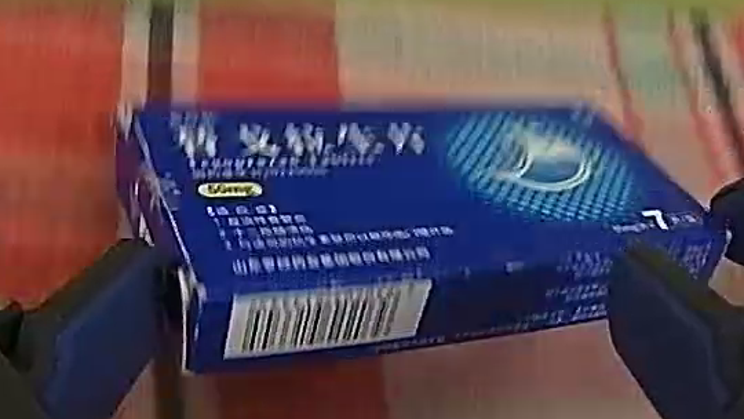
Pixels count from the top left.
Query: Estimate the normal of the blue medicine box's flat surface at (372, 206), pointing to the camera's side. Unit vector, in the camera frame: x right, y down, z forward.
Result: x=0.21, y=-0.72, z=-0.66
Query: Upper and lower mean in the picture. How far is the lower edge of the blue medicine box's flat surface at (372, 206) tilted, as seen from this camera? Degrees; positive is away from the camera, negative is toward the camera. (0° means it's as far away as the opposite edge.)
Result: -48
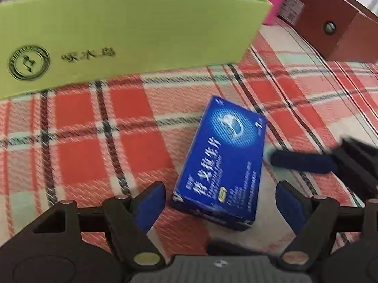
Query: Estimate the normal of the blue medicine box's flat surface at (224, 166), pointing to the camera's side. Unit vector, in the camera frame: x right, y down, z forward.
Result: x=0.27, y=-0.59, z=-0.76
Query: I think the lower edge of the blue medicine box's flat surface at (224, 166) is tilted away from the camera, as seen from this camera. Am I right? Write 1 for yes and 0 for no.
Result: 0
